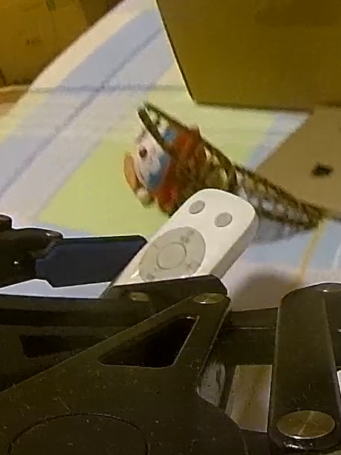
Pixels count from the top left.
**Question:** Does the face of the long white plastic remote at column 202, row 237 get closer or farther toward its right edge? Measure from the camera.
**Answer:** Closer

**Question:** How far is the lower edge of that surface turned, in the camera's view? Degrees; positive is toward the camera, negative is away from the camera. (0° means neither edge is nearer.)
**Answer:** 44

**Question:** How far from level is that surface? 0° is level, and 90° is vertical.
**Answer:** 4 deg

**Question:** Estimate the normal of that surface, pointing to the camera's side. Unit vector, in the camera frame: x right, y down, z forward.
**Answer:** (-0.39, -0.66, -0.64)

